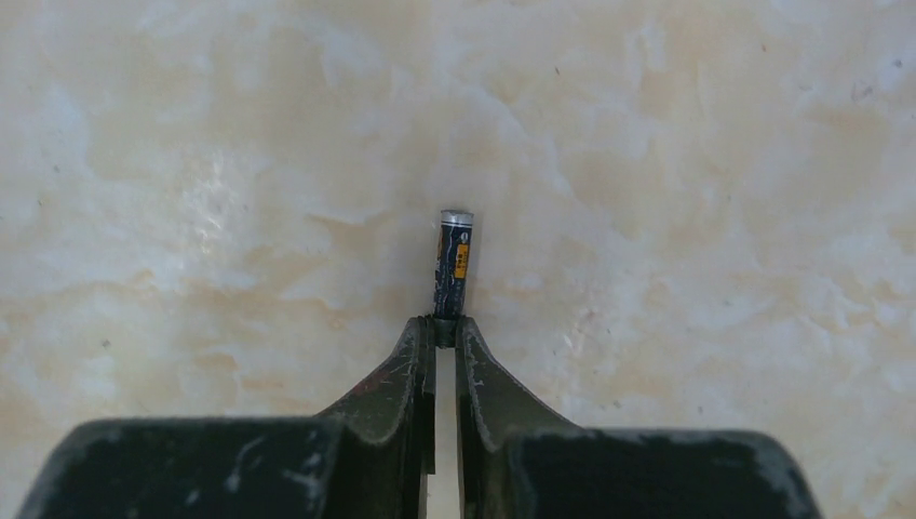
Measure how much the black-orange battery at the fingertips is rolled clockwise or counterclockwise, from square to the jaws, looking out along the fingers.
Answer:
CW by 7°
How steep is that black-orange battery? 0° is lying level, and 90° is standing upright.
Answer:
4°
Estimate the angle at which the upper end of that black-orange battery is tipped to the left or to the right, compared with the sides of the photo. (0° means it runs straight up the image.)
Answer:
Right by 6°
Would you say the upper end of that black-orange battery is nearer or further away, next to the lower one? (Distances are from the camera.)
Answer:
Nearer
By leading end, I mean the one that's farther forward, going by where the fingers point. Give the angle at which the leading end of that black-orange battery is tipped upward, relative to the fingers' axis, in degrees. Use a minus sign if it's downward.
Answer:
50
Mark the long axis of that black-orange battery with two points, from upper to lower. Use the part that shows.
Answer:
457,210 and 446,319
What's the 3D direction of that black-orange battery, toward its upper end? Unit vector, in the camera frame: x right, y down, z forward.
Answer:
x=0.10, y=-0.98, z=-0.16
